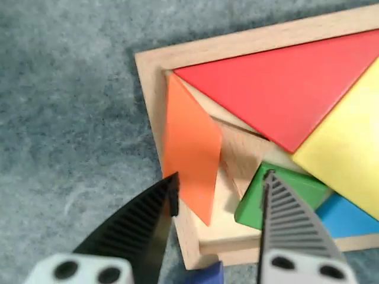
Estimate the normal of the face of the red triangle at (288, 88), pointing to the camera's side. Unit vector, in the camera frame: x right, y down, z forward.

x=-0.03, y=0.29, z=-0.96

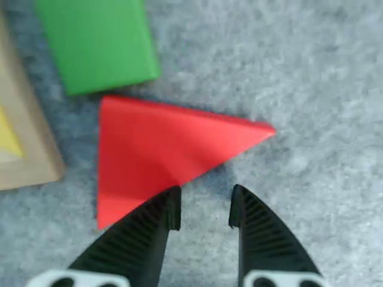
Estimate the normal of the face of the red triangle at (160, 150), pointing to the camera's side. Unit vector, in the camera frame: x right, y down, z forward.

x=-0.05, y=0.43, z=-0.90

